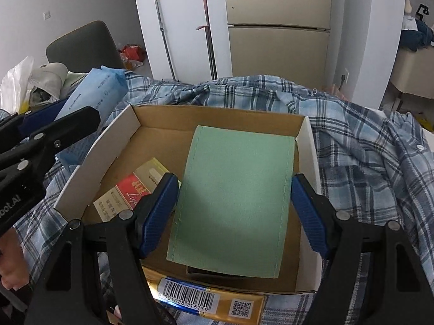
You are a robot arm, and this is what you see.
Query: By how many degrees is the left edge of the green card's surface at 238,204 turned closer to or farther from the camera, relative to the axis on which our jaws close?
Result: Farther by 1 degree.
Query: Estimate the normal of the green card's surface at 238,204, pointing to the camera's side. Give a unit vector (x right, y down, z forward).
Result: x=-0.09, y=-0.33, z=-0.94
